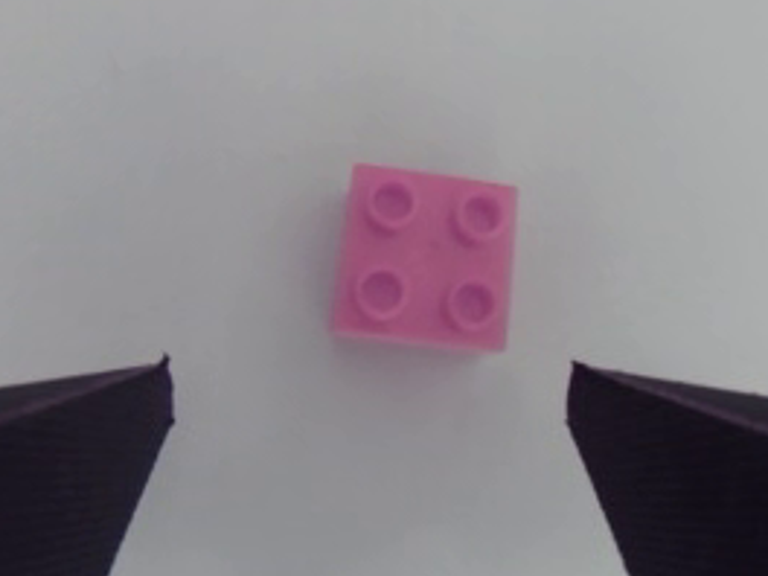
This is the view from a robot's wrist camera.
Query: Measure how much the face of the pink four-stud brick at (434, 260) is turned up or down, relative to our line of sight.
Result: 6° up.
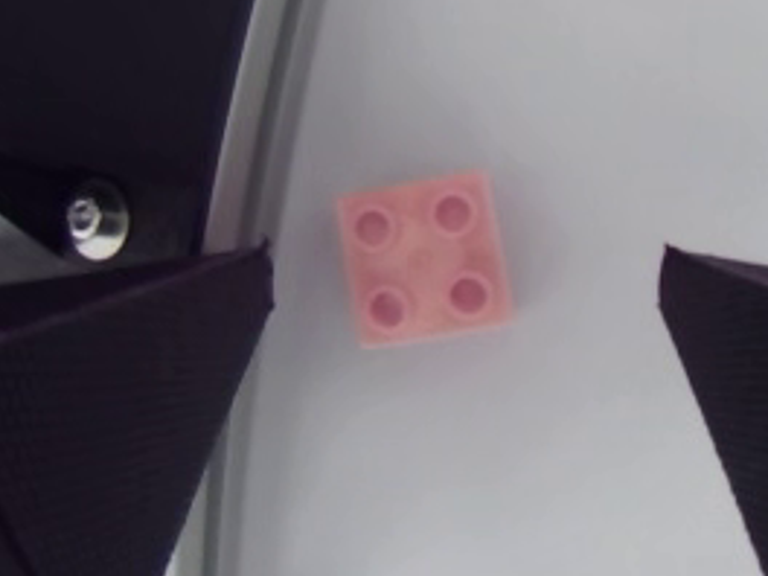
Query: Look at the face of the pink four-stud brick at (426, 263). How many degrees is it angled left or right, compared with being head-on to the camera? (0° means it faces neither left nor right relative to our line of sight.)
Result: 8° left.
